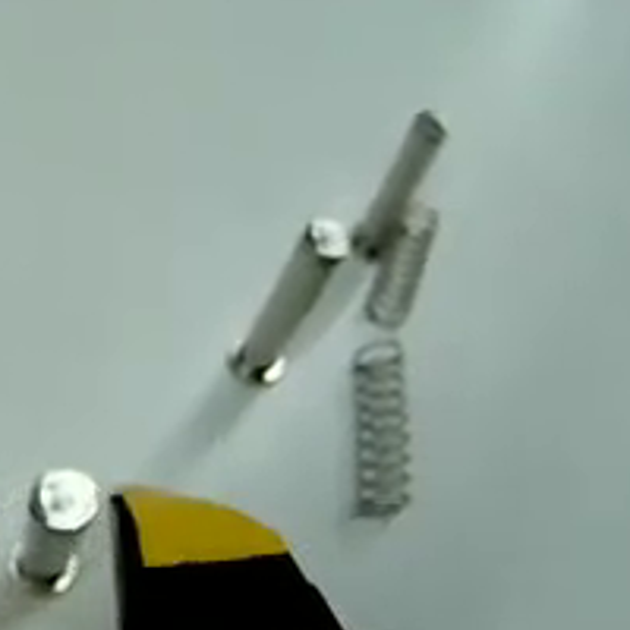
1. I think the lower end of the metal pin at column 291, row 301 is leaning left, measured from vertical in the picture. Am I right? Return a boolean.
true
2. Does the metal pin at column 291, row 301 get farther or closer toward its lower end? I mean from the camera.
farther
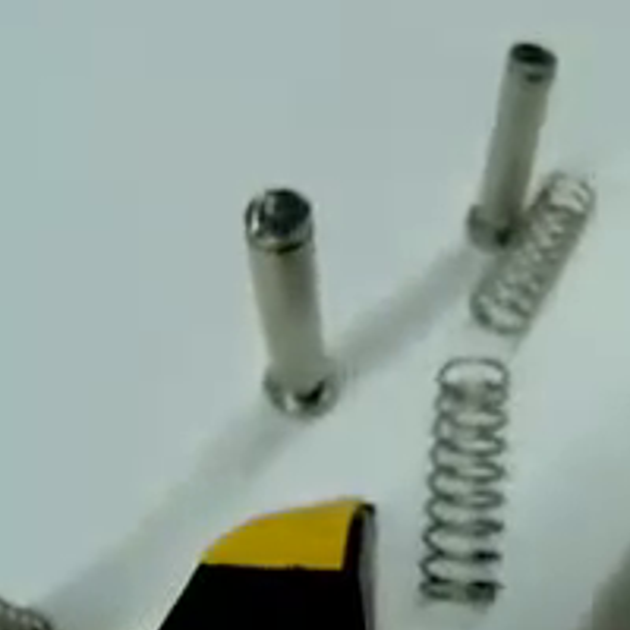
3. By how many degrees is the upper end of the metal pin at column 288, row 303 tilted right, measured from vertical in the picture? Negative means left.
-8
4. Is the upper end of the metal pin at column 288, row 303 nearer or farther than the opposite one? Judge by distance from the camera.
nearer
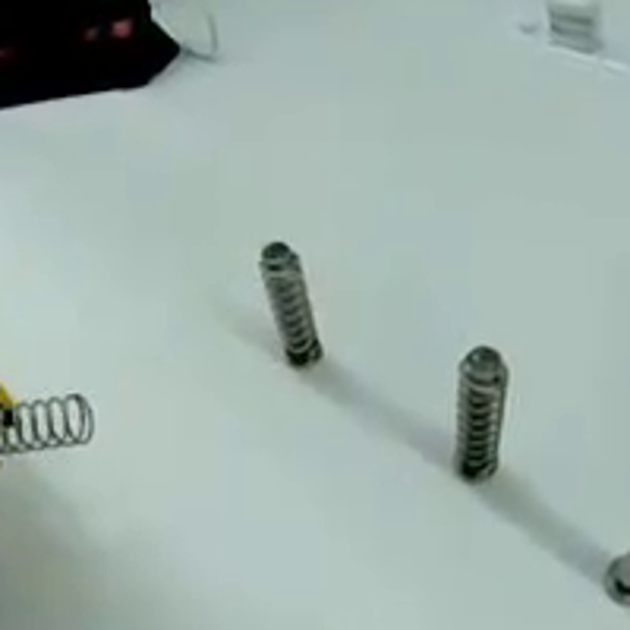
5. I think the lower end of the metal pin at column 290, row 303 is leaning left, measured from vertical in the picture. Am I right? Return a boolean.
false
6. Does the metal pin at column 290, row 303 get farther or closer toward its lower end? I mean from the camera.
farther
